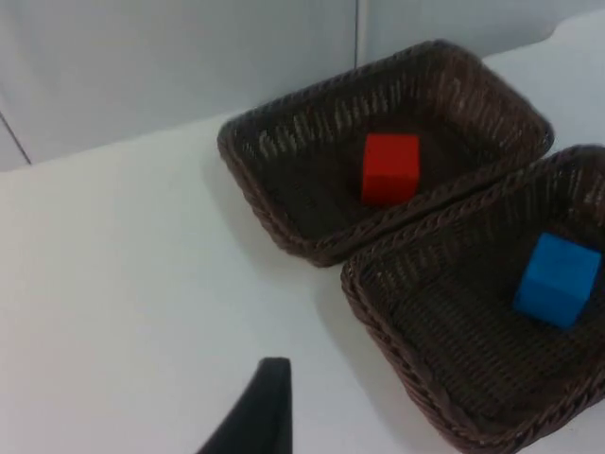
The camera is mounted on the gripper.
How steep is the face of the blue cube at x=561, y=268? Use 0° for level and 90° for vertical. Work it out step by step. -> Normal (right, down, forward): (-0.06, -0.60, -0.80)
Up: (-0.10, -0.59, -0.80)
Result: 3 deg.
